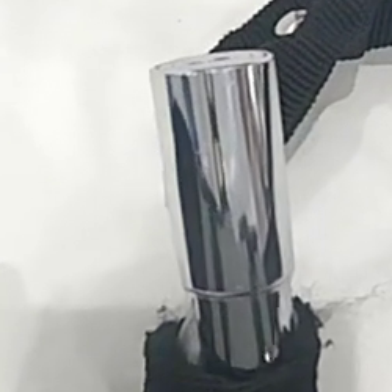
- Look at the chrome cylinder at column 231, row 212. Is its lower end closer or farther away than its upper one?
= farther away
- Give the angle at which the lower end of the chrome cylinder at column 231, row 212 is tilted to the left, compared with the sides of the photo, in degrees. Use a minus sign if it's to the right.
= -3
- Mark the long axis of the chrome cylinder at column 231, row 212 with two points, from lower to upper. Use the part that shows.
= column 240, row 370 and column 221, row 51
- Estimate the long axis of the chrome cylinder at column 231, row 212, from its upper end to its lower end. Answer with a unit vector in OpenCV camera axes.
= (0.07, 0.99, 0.14)
